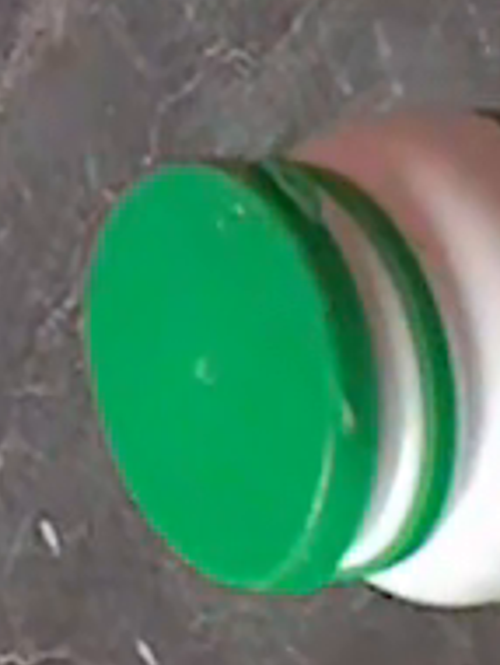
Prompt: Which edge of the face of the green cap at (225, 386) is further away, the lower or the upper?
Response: The lower edge.

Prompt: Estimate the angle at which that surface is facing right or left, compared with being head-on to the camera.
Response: 51° left.

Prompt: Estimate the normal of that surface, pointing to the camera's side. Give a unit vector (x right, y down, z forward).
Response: (-0.77, 0.09, -0.64)

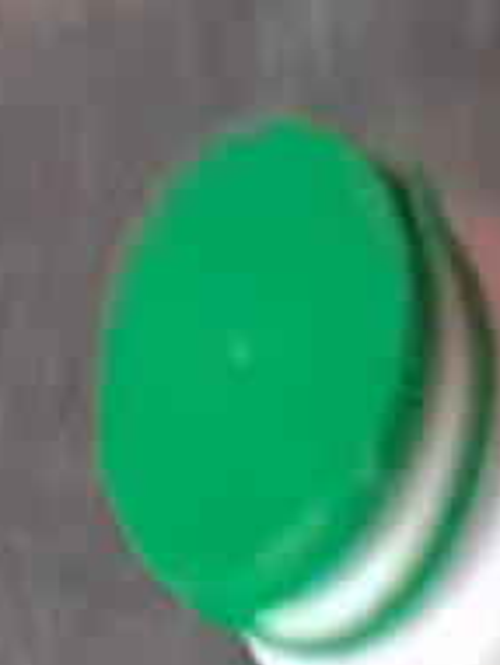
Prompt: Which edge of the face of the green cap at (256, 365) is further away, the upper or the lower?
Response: The upper edge.

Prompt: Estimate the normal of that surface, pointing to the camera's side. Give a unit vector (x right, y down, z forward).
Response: (-0.64, -0.34, -0.69)

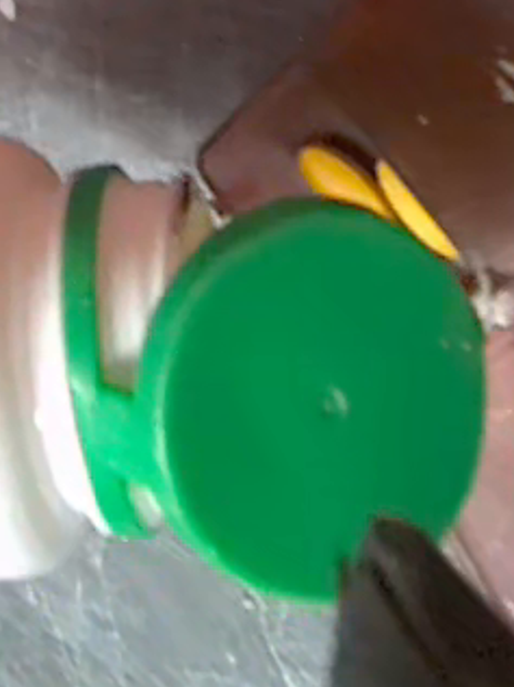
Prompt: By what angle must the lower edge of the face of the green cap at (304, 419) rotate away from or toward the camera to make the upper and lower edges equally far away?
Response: Turn it 18° toward the camera.

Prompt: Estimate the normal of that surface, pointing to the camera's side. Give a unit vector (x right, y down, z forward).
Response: (0.39, 0.25, -0.89)

